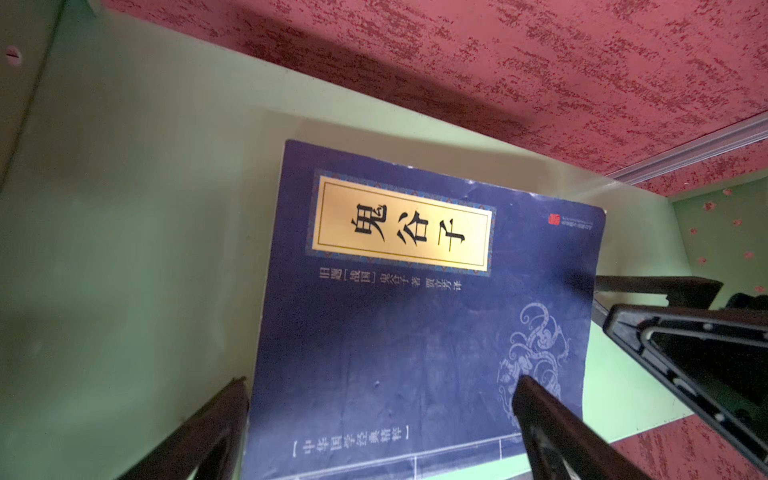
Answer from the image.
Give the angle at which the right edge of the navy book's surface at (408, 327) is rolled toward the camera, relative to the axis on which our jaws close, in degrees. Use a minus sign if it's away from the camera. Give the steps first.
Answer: Normal (right, down, forward): (0.37, -0.14, -0.92)
Line between the fingertips: (1.00, 0.00, 0.02)
Result: -21
